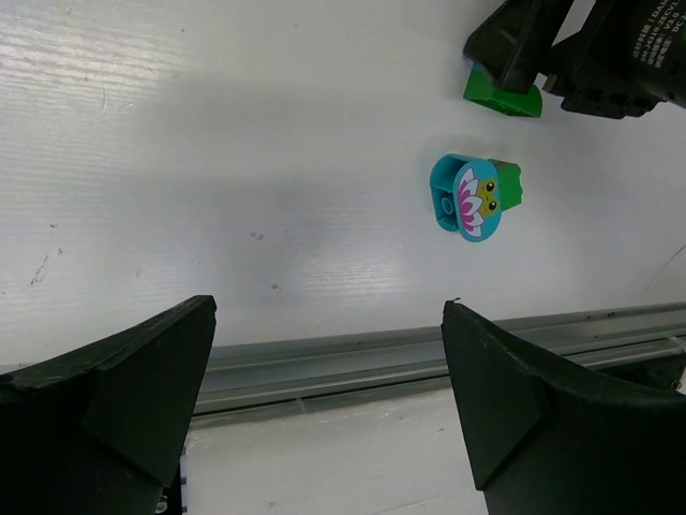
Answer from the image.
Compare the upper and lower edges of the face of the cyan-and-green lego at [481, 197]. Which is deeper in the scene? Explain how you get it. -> Normal (right, down, forward): [0.37, 0.32, -0.87]
Result: lower
